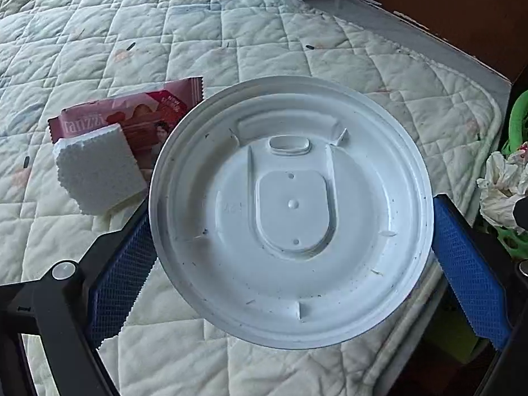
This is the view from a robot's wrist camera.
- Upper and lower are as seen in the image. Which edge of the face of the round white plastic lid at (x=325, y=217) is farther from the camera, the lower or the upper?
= upper
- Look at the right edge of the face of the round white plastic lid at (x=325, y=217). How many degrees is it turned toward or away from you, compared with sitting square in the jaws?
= toward by 1°
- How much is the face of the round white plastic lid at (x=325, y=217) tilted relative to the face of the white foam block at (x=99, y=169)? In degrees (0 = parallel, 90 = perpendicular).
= 59°
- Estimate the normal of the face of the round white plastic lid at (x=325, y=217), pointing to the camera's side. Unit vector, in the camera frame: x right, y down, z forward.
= [-0.08, -0.30, -0.95]
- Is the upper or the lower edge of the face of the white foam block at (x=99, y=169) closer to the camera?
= upper
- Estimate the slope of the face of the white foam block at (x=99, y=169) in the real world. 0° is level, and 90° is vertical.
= 61°
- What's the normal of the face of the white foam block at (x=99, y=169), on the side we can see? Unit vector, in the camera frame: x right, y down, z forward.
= [0.52, 0.45, -0.73]
